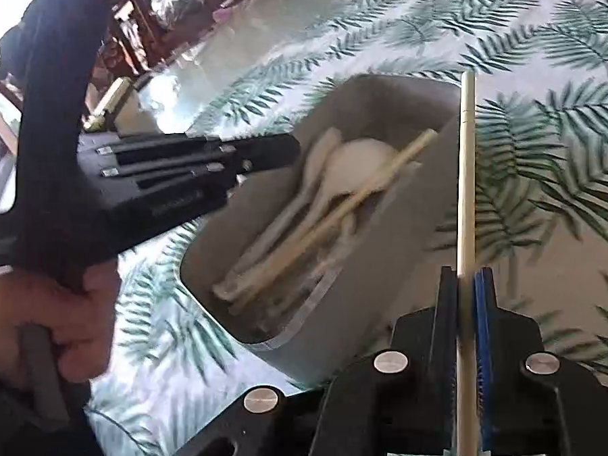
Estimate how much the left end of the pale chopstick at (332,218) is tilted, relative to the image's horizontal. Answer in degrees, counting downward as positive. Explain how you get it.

Ends: left (230,305); right (437,134)
Result: 40

